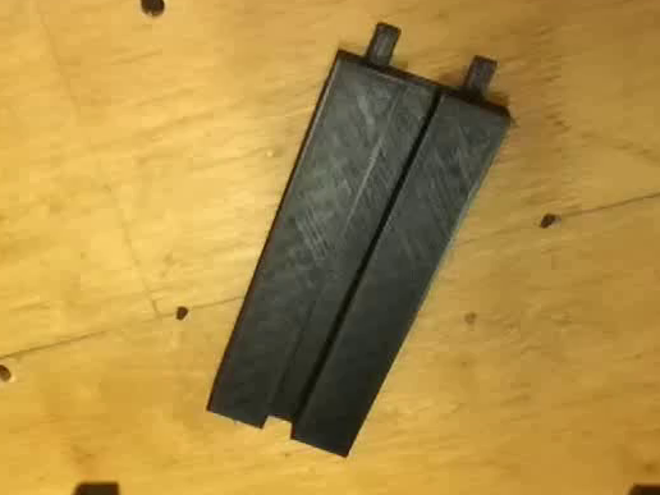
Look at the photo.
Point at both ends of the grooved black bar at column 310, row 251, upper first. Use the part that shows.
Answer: column 388, row 66 and column 237, row 422
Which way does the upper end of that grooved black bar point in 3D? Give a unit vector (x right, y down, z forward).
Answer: [0.37, -0.86, -0.35]
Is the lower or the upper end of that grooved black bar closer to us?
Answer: upper
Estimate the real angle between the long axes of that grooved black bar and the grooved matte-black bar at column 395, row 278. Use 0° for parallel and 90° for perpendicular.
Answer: 2 deg
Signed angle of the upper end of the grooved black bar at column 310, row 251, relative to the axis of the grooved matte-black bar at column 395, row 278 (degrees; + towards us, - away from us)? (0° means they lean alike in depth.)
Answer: -1
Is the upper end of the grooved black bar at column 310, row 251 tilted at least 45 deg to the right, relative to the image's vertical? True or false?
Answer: false
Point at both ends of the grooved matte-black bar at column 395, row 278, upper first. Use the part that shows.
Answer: column 478, row 94 and column 317, row 449
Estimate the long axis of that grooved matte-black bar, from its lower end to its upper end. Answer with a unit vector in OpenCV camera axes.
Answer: [0.34, -0.87, -0.36]
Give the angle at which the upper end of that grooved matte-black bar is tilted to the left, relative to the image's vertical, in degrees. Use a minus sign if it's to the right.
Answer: -24
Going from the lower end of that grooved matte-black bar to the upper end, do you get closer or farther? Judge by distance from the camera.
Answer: closer
